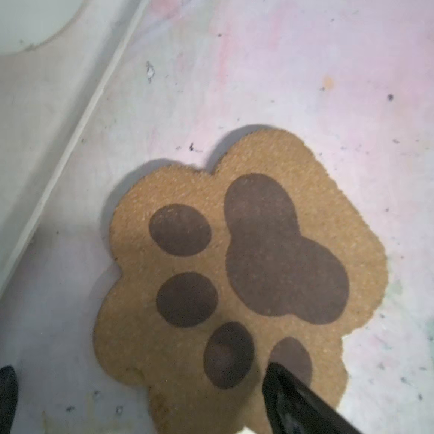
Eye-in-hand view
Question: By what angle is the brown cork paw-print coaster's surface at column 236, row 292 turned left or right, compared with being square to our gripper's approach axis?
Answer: 7 degrees right

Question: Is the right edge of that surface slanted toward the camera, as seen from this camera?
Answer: no

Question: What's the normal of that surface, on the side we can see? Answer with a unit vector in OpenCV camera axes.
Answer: x=0.38, y=-0.07, z=-0.92

